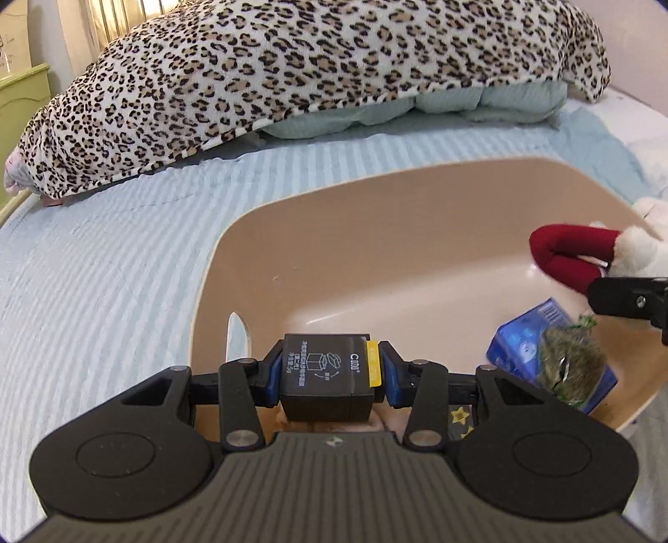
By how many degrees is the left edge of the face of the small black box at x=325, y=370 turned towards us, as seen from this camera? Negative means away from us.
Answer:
-2
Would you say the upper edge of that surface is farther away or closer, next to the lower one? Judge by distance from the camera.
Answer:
farther away
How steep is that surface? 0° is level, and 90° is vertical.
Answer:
7 deg
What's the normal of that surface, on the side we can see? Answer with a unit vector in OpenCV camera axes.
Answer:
[-0.01, -0.74, -0.67]
